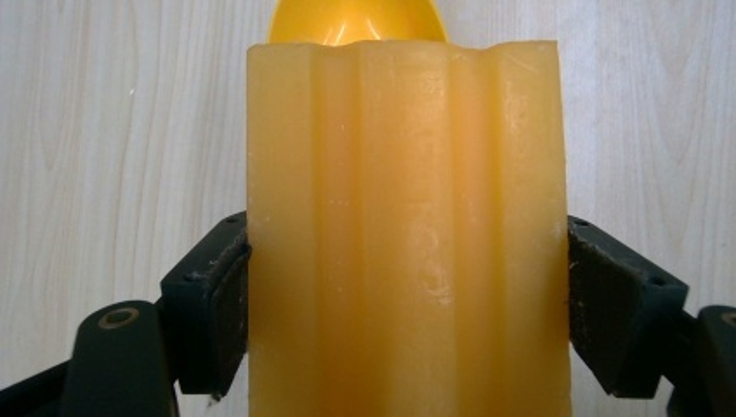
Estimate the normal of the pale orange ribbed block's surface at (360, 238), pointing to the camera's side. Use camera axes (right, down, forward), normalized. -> (-0.13, 0.02, -0.99)
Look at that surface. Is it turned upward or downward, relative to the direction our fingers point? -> up
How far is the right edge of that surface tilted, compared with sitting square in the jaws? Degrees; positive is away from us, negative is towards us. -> -7
